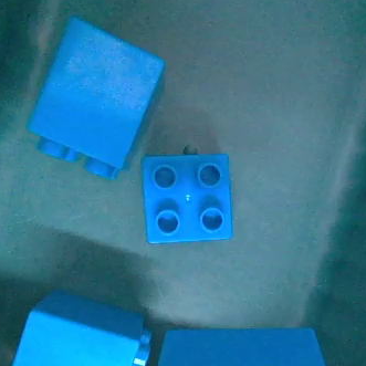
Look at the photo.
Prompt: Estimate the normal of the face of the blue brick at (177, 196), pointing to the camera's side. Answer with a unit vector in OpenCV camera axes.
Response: [0.05, -0.04, -1.00]

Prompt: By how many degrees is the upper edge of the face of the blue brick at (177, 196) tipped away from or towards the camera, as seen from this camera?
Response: 0 deg.

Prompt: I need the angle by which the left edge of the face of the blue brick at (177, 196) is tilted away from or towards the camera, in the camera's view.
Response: Towards by 2 deg.

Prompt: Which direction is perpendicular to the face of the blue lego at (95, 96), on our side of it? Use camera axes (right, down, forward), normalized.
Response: [0.04, -0.01, -1.00]

